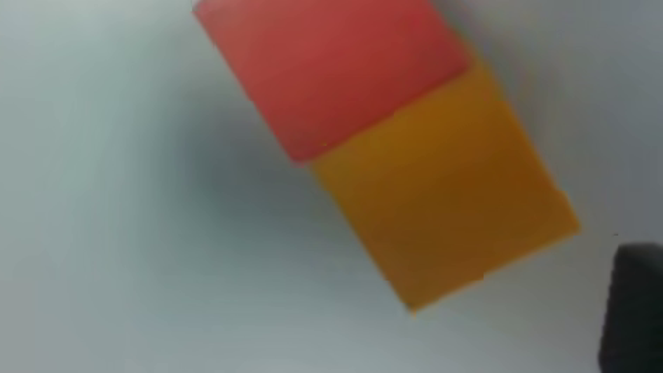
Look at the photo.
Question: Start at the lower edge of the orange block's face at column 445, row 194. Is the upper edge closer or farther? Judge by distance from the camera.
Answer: Closer.

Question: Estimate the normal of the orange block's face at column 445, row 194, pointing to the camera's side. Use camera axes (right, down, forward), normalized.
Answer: x=0.06, y=0.32, z=-0.95

